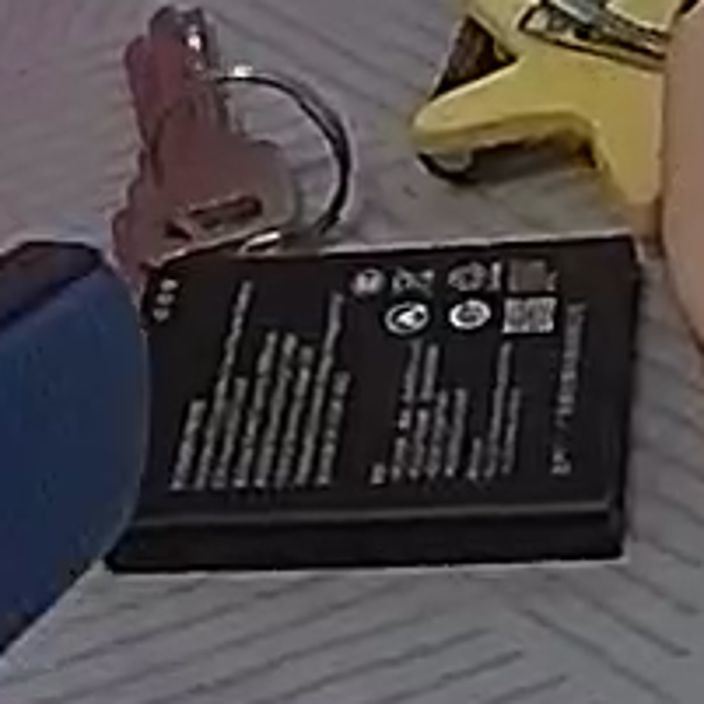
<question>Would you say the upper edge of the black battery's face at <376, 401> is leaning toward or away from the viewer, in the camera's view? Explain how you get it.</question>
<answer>Normal (right, down, forward): (-0.20, -0.74, -0.64)
Result: away</answer>
